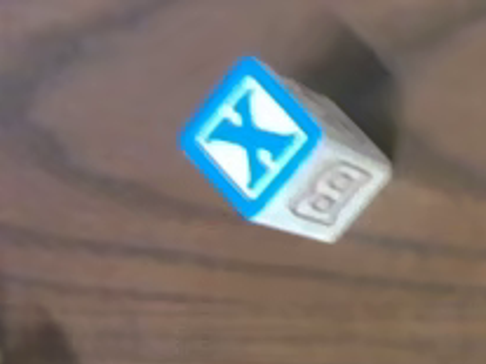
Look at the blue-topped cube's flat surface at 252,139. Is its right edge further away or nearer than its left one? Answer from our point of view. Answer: Nearer.
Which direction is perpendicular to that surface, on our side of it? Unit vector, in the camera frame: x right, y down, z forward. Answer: (-0.63, -0.19, -0.75)
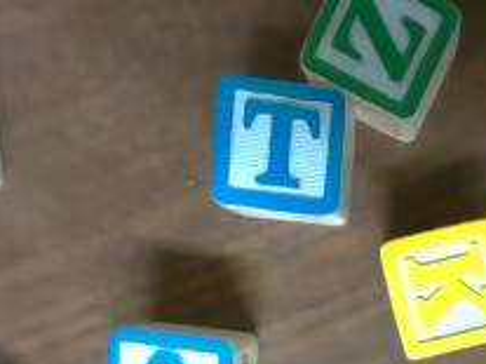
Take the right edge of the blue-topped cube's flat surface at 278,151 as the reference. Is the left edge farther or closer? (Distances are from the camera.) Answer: Farther.
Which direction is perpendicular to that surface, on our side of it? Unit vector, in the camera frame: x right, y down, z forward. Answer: (-0.19, -0.12, -0.98)
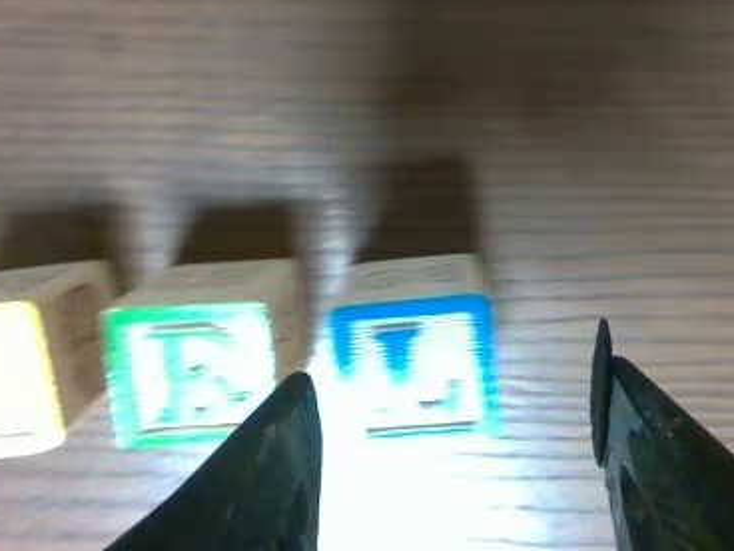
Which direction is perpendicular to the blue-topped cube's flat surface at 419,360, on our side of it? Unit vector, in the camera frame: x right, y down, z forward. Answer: (-0.08, 0.27, -0.96)
